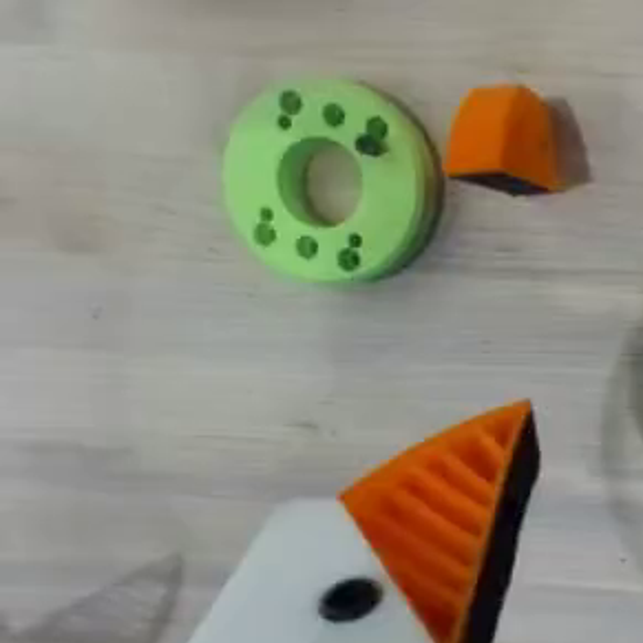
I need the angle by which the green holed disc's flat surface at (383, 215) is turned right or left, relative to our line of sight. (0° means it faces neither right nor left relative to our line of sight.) left by 25 deg
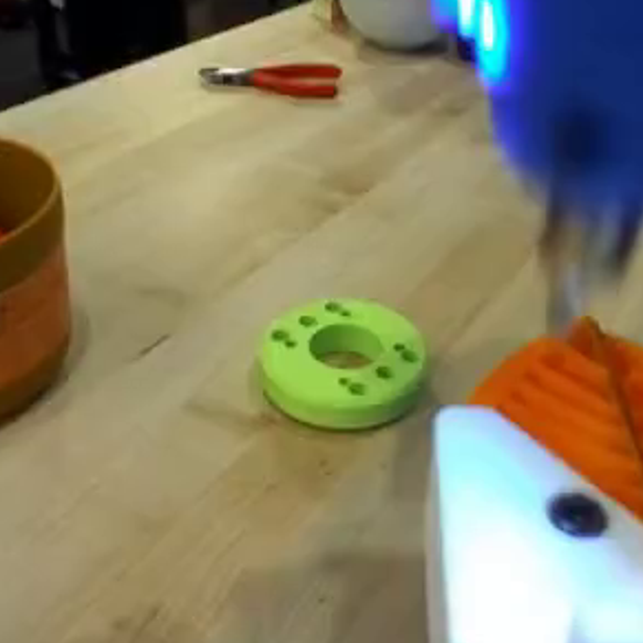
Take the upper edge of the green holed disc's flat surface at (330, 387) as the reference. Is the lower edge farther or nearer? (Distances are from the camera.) nearer
